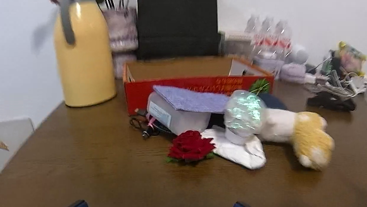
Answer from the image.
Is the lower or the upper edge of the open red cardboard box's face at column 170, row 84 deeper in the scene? the lower edge
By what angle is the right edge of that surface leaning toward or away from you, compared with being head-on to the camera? 6° away from me
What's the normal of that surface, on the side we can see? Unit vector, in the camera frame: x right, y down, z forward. (0.15, 0.35, -0.92)
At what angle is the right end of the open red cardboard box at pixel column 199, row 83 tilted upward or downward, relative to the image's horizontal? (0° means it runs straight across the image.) 2° upward
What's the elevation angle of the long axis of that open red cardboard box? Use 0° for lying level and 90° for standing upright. 0°
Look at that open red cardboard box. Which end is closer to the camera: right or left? the left end
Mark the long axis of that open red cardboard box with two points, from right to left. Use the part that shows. column 274, row 83 and column 123, row 89
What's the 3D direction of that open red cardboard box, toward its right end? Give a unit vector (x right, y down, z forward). (0.98, -0.07, 0.16)
